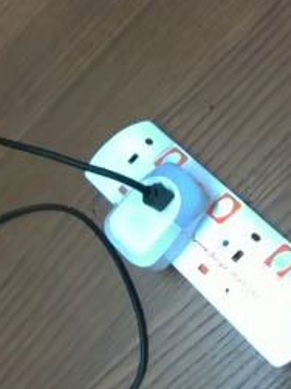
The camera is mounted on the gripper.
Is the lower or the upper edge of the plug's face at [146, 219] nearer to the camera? lower
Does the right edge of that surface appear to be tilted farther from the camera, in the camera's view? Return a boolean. false
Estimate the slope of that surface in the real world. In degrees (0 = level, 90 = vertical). 4 deg
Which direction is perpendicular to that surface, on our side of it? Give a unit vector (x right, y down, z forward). (-0.38, -0.21, -0.90)
